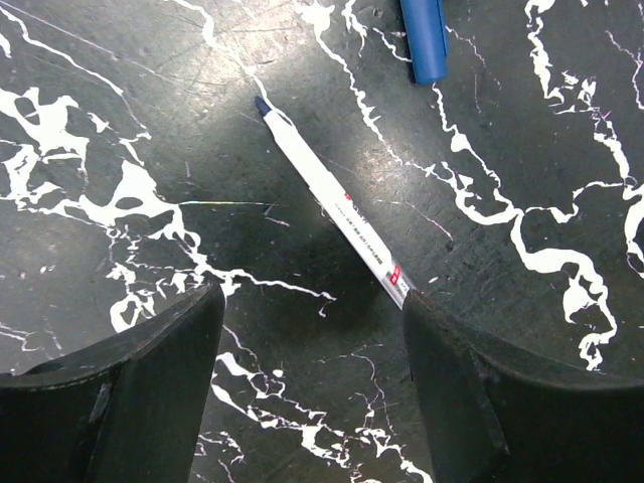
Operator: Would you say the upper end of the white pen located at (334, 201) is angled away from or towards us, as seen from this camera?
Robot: Towards us
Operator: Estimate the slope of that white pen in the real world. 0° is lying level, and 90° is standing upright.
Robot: 6 deg
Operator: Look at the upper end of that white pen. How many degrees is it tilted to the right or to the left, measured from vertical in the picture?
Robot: To the left by 37 deg
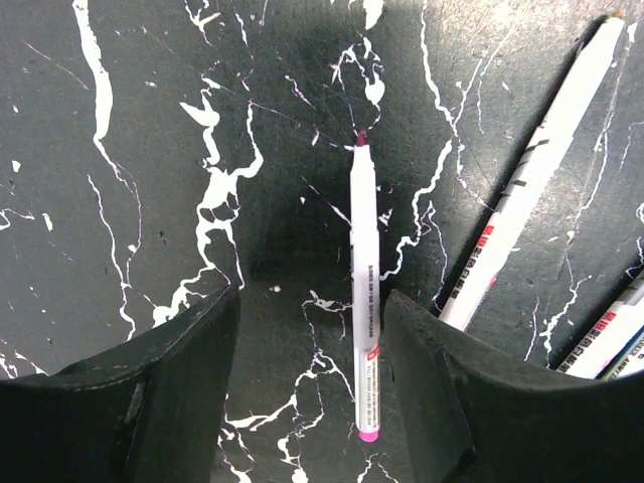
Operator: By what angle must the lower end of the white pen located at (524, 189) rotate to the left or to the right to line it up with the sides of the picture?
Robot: Turn it to the right by 28 deg
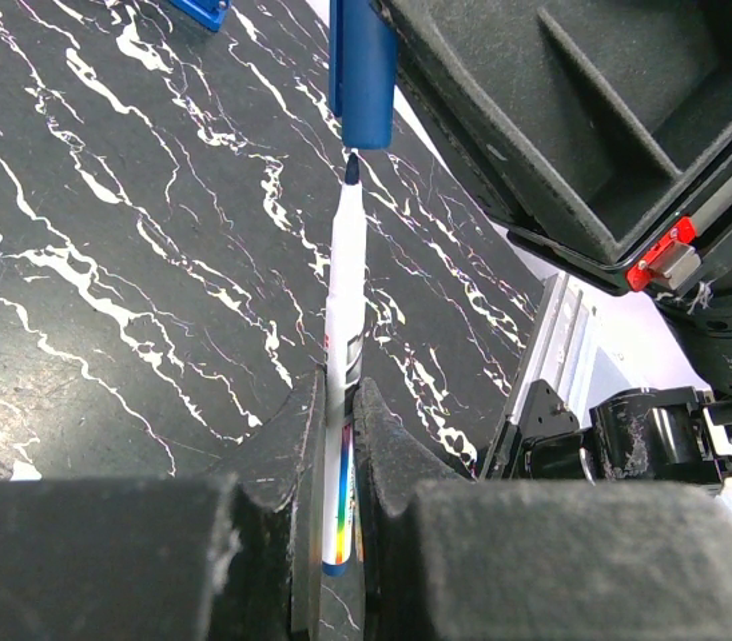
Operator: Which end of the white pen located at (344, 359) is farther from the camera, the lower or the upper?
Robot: The lower end
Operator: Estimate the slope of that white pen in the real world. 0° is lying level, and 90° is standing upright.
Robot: 36 deg
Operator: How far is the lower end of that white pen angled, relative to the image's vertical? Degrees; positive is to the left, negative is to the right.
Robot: 2
